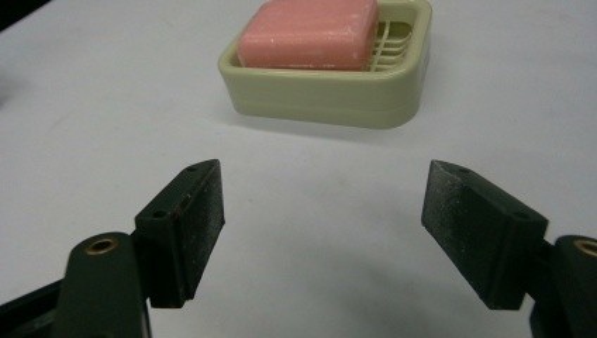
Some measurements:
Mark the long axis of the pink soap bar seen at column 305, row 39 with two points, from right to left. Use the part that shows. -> column 375, row 41 and column 236, row 38
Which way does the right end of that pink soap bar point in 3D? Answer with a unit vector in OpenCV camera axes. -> [0.92, 0.18, -0.36]
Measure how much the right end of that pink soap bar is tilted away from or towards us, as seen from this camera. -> 23 deg towards
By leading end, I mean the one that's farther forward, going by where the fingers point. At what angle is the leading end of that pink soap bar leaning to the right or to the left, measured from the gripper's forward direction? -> 66 deg left
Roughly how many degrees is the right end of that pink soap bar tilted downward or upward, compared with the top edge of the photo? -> 2 deg down
